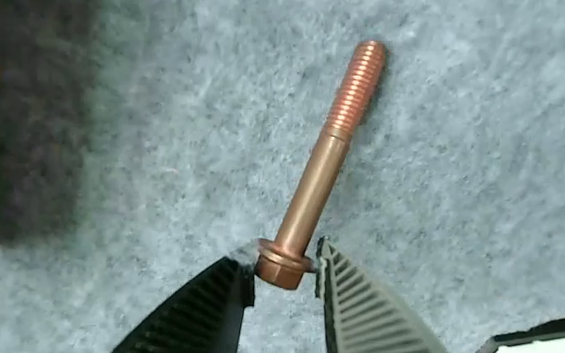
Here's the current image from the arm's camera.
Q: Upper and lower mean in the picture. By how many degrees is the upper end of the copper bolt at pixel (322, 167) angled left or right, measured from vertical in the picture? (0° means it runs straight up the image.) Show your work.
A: Ends: upper (375, 41); lower (273, 284)
Result: right by 23 deg
